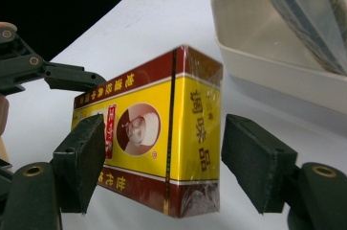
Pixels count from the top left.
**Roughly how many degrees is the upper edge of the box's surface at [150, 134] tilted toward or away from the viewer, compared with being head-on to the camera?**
Away from the viewer by 8°.

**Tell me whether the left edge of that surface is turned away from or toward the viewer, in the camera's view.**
Away from the viewer.

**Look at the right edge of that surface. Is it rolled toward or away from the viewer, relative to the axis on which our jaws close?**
Toward the viewer.

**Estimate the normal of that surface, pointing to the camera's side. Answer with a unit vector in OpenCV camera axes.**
[-0.73, -0.14, -0.67]

